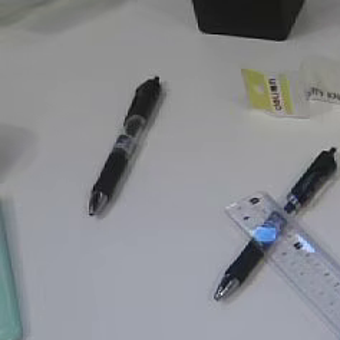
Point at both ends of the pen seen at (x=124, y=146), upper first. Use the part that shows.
(x=157, y=77) and (x=92, y=215)
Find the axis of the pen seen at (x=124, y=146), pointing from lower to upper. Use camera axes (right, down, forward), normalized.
(0.26, -0.65, 0.71)
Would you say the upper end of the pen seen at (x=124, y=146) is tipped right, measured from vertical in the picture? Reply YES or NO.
YES
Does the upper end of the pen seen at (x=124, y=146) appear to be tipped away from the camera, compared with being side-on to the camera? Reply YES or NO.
YES
